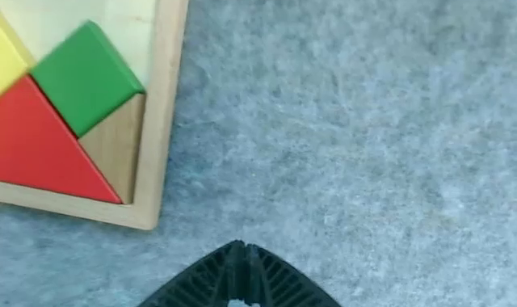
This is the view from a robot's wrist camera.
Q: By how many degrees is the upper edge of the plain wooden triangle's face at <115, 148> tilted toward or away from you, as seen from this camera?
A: toward by 4°
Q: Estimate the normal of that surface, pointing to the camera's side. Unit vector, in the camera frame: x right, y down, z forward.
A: (-0.05, 0.07, -1.00)
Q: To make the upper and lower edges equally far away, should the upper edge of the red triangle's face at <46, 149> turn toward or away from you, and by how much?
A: turn it away from me by 4°
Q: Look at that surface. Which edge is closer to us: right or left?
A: right
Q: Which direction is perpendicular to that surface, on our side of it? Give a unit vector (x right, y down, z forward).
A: (-0.13, 0.05, -0.99)
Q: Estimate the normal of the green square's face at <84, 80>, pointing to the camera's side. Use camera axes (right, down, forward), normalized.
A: (-0.08, 0.04, -1.00)
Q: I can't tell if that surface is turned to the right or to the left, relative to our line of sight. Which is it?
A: left
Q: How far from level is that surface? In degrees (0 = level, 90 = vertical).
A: 1°
